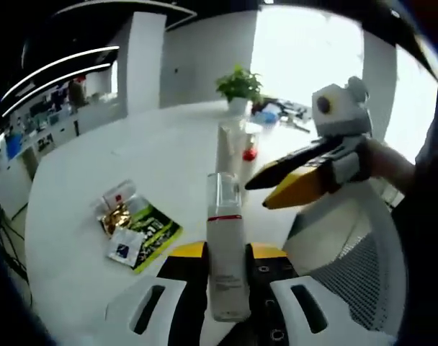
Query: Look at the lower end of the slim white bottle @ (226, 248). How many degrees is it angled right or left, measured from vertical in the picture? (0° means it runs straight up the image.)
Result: 2° right
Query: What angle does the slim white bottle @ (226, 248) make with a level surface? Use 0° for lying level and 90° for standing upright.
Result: 24°
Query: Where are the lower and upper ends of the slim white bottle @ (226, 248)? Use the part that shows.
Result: (229, 322) and (224, 172)
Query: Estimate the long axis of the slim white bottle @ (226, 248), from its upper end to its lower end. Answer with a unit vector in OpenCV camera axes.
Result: x=0.01, y=0.85, z=-0.53
